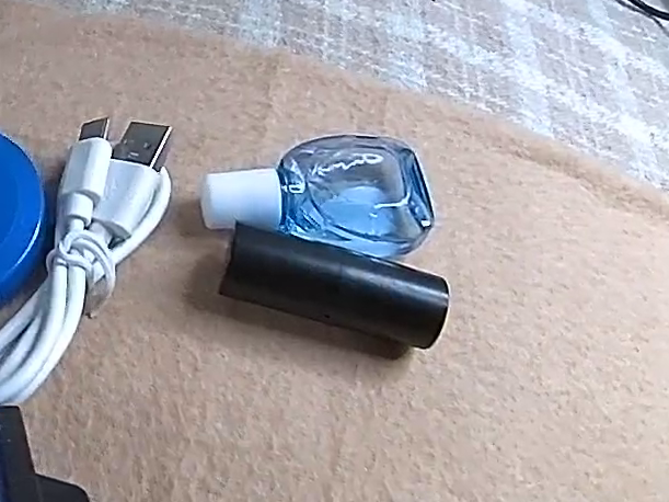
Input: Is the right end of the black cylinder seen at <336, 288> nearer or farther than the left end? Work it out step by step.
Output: Ends: right <444, 320>; left <226, 257>
Axis, left to right (right, down, forward): (0.95, 0.25, 0.20)
Result: Farther
